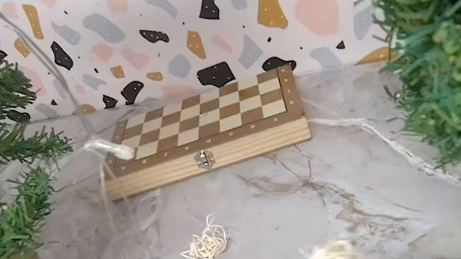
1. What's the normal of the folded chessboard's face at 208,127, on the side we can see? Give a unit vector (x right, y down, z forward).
[-0.33, -0.80, -0.51]
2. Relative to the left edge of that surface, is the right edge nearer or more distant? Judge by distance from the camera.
Nearer
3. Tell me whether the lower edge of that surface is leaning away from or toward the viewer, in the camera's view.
Toward
